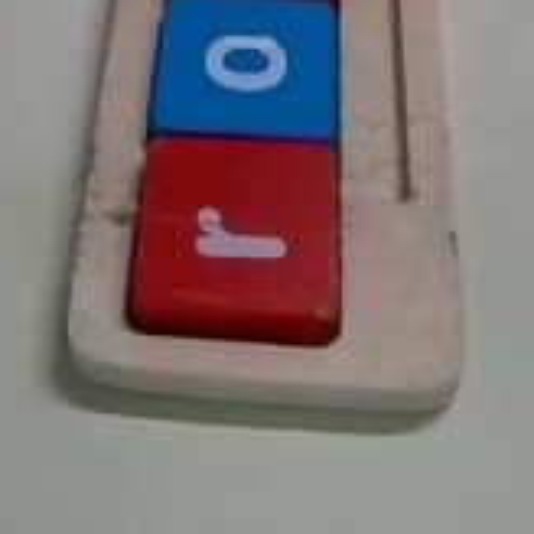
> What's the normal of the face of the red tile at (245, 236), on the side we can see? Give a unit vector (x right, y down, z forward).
x=0.07, y=-0.49, z=-0.87
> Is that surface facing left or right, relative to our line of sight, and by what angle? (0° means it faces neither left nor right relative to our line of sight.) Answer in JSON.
{"direction": "right", "degrees": 4}
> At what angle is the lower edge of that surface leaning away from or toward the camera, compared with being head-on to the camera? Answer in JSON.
{"direction": "toward", "degrees": 31}
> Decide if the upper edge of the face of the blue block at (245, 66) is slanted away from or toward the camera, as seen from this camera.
away
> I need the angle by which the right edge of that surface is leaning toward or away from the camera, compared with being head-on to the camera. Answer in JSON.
{"direction": "away", "degrees": 4}
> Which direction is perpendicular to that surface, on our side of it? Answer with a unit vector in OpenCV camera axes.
x=0.06, y=-0.51, z=-0.86
